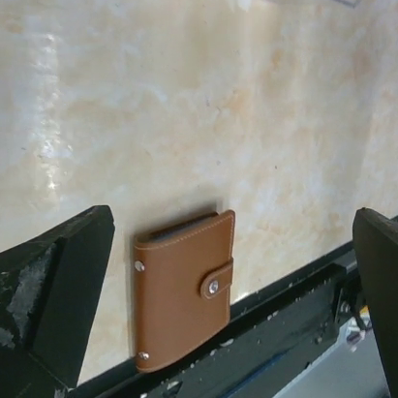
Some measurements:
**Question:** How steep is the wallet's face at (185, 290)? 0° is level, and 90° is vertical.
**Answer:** 2°.

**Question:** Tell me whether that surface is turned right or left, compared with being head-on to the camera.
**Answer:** Right.

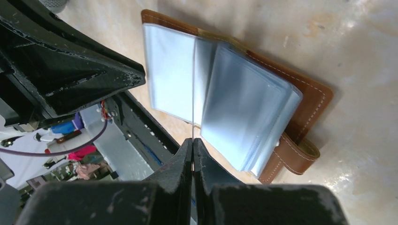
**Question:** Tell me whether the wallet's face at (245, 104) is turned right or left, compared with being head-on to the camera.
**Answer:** Left.

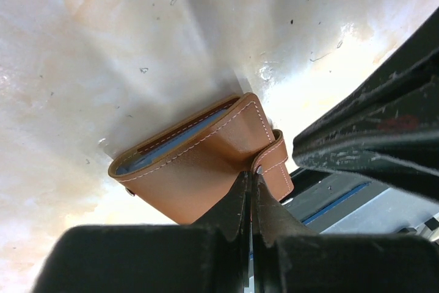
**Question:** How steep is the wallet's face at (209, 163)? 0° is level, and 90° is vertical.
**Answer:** 5°.

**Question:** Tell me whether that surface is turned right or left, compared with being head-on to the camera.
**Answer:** Right.

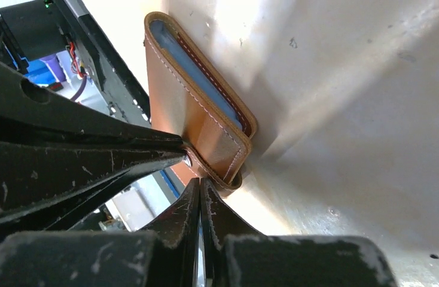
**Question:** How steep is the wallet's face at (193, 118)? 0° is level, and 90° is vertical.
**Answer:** 4°.

